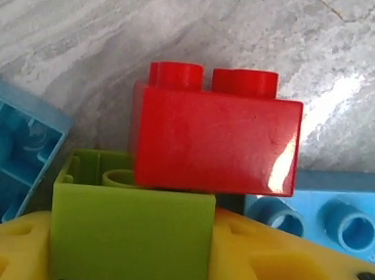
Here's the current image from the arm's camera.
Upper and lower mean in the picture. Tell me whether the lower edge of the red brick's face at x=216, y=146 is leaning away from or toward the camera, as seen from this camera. Away
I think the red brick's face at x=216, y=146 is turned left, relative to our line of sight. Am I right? No
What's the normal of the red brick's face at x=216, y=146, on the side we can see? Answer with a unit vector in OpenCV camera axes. x=0.23, y=0.18, z=-0.96
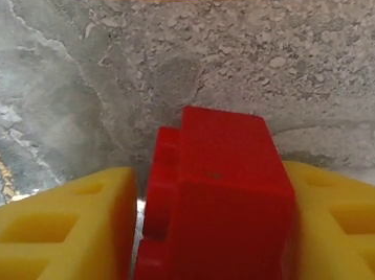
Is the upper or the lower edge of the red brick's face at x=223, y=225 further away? Lower
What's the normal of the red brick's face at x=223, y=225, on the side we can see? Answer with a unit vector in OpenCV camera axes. x=-0.05, y=0.41, z=-0.91
